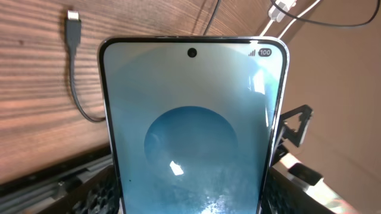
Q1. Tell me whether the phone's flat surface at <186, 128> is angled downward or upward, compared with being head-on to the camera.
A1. Down.

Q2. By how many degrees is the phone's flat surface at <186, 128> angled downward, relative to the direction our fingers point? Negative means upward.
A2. -9

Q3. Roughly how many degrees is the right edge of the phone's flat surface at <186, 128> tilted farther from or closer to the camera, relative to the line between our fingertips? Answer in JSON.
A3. {"direction": "none", "degrees": 0}

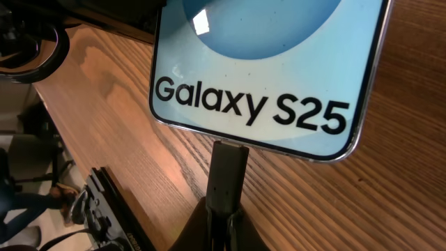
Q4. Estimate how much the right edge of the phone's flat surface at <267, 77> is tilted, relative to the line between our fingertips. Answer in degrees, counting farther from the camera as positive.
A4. -25

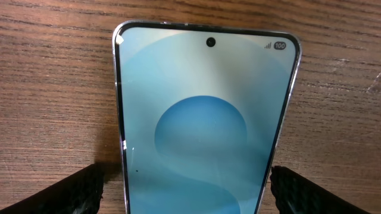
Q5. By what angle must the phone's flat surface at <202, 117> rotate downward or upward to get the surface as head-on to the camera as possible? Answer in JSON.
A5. {"turn": "up", "degrees": 24}

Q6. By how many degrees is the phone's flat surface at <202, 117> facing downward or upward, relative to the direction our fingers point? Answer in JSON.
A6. {"direction": "up", "degrees": 5}

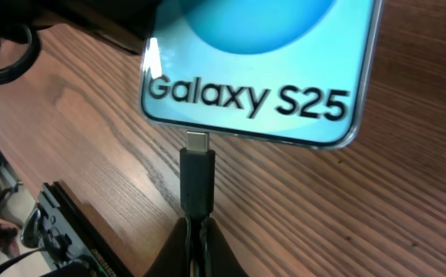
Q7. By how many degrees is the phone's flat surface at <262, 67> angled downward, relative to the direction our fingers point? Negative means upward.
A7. -26

